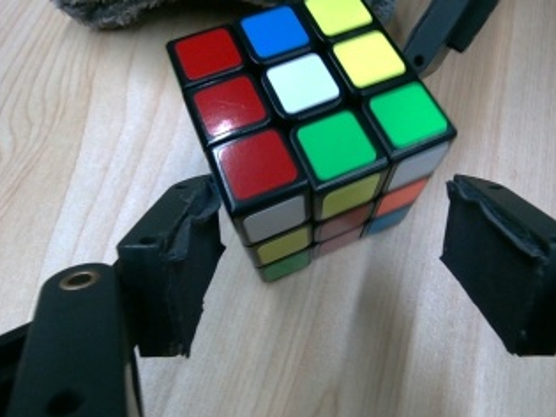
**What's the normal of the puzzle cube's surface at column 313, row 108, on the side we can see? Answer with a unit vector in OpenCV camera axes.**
[-0.07, -0.38, -0.92]

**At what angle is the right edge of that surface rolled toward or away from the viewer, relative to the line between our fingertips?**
0 degrees

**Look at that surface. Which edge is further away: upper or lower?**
upper

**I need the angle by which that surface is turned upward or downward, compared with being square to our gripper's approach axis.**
39 degrees up

